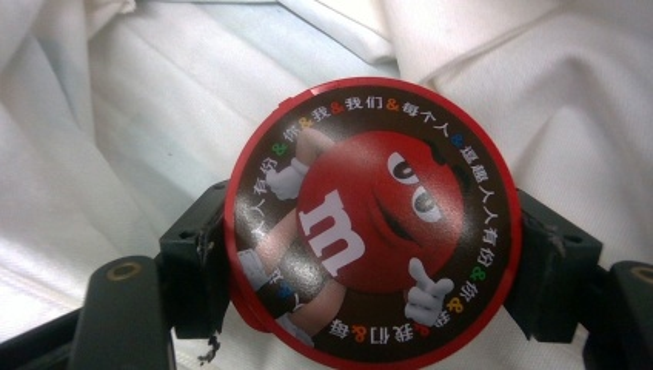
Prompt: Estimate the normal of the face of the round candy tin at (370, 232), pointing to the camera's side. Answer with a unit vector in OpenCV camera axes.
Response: [-0.02, -0.16, -0.99]

